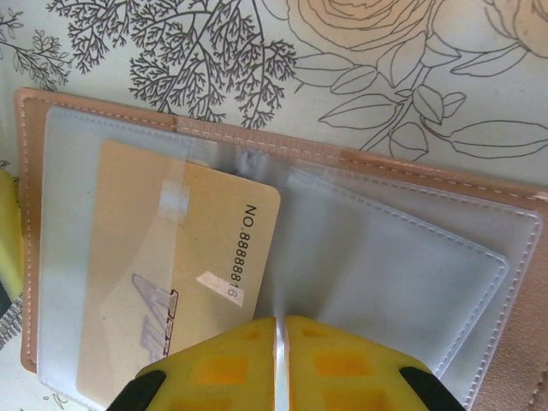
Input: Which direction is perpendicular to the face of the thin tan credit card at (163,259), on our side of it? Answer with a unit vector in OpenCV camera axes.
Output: [-0.31, 0.15, -0.94]
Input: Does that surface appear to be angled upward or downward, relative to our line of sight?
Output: downward
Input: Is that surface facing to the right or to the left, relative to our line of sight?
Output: to the left
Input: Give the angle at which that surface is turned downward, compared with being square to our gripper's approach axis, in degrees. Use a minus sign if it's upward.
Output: -16
